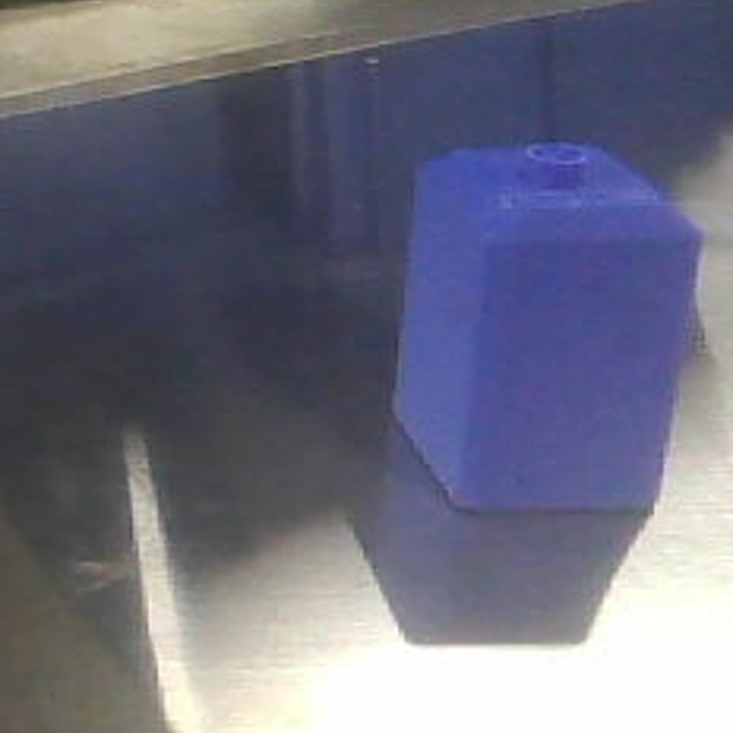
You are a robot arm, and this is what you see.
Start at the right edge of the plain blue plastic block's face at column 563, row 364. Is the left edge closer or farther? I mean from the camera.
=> Closer.
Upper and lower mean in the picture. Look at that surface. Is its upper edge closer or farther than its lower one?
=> Closer.
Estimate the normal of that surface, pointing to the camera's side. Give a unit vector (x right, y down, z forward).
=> [0.28, 0.47, -0.84]
